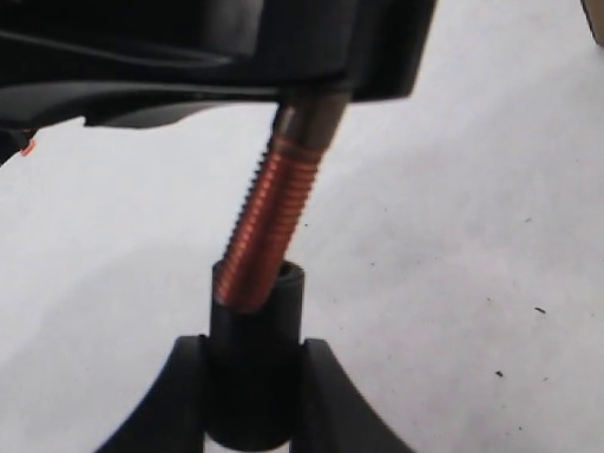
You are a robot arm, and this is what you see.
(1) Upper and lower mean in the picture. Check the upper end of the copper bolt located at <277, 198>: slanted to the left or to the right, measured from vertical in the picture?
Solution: right
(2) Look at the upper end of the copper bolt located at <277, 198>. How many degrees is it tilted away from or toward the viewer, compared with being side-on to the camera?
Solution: toward by 20°
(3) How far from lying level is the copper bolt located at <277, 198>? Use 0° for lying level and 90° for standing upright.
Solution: 30°
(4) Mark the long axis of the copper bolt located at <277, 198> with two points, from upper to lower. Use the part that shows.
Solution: <321, 82> and <234, 310>
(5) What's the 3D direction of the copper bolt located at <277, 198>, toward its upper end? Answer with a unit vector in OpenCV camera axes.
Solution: x=0.35, y=-0.86, z=-0.36
